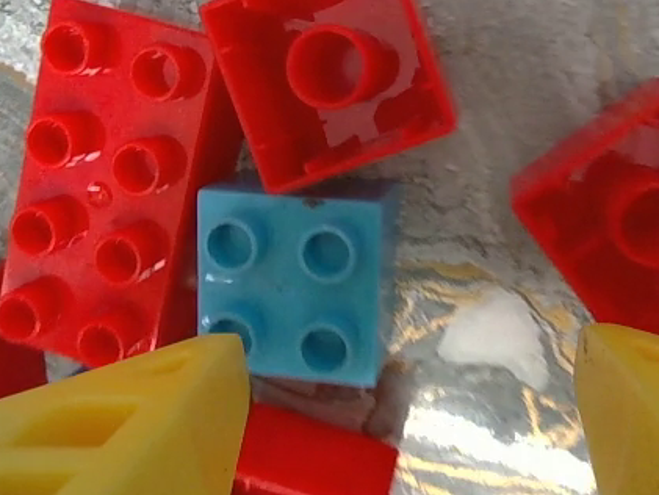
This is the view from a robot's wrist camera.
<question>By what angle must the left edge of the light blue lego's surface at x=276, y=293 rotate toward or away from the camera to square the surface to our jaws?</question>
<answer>Turn it toward the camera by 6 degrees.</answer>
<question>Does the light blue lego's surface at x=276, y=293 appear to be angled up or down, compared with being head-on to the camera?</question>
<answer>Down.</answer>
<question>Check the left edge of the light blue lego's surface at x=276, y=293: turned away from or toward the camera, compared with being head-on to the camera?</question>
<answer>Away.</answer>
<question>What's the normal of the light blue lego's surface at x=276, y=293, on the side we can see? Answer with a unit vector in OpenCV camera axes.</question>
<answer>x=-0.23, y=0.29, z=-0.93</answer>
